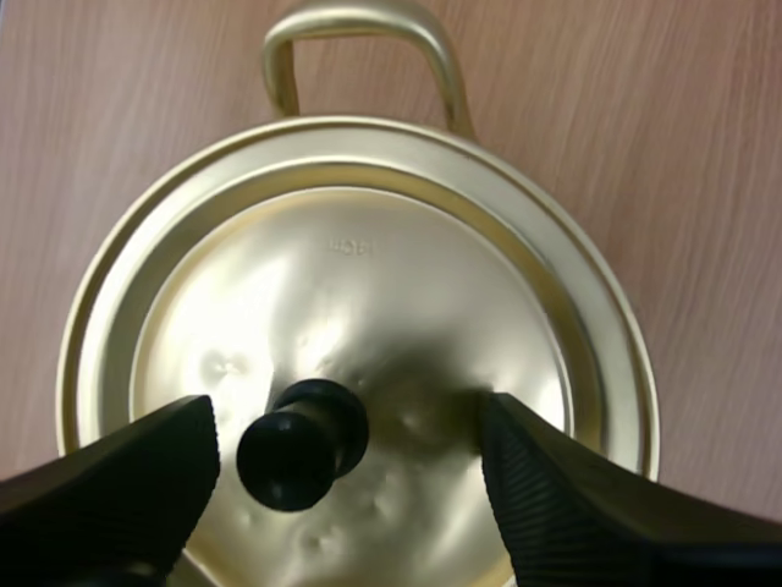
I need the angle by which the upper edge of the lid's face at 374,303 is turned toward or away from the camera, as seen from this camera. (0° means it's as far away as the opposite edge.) 1 degree toward the camera
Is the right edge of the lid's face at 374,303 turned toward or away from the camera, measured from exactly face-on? toward the camera
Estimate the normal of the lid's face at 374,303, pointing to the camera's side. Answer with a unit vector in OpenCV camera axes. (-0.19, 0.00, -0.98)
